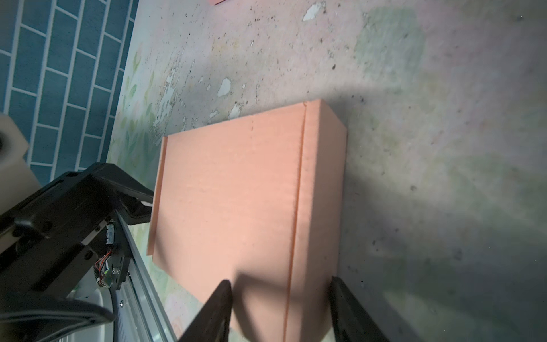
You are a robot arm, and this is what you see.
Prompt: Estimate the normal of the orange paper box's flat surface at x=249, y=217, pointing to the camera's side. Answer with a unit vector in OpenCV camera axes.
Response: (-0.63, -0.15, -0.76)

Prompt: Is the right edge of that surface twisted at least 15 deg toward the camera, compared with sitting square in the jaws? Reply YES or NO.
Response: YES

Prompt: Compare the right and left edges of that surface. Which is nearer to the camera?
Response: The right edge.

